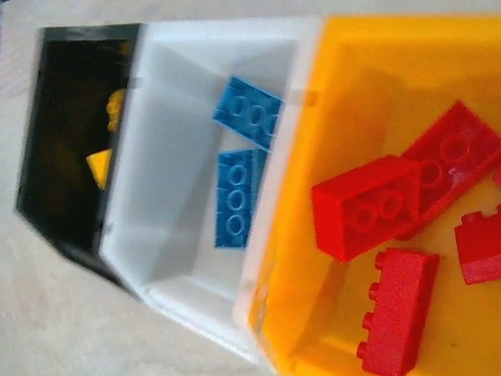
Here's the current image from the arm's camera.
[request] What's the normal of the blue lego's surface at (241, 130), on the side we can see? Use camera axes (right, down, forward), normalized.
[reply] (-0.54, -0.12, -0.83)
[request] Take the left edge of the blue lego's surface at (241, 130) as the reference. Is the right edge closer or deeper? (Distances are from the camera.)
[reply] closer
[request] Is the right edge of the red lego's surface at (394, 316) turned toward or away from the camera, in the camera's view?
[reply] toward
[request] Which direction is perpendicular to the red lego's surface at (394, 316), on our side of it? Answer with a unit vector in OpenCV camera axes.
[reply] (-0.54, -0.12, -0.84)
